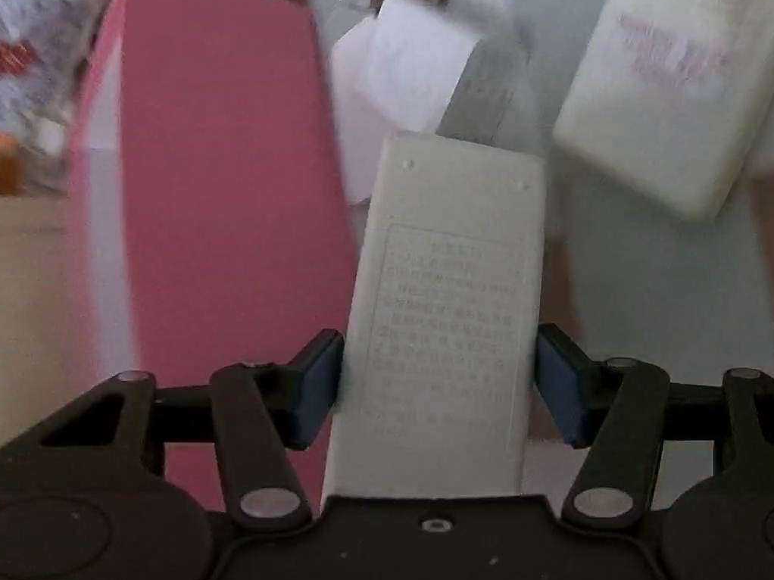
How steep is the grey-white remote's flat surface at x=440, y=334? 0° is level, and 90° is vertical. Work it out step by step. Normal (right, down, forward): [-0.05, -0.18, -0.98]
Up: [-0.79, 0.07, -0.61]
Result: 51°
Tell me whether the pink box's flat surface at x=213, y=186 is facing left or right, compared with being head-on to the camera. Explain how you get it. Normal (right, down, forward): [0.57, -0.25, -0.78]
Result: right
